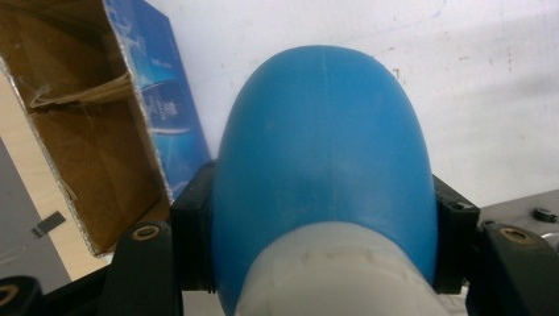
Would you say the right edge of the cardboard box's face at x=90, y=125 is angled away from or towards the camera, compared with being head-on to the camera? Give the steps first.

Normal (right, down, forward): x=0.97, y=-0.24, z=-0.08
Result: Away.

